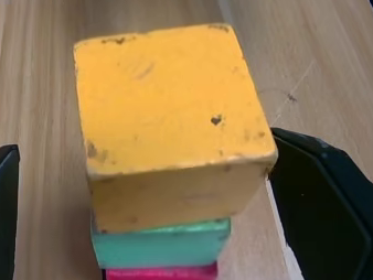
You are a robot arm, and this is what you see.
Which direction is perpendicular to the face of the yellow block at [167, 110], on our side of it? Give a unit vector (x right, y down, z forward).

[0.09, -0.50, -0.86]

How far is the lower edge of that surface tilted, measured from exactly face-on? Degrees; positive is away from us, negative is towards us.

-34

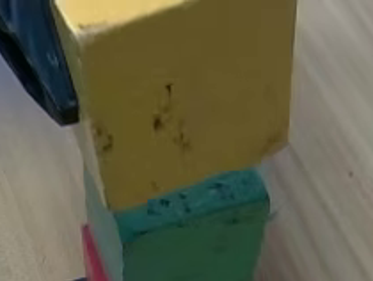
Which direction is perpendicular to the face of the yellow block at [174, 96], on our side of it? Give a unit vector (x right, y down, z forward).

[0.34, 0.54, -0.77]

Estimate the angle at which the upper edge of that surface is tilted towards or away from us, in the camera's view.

31° towards us

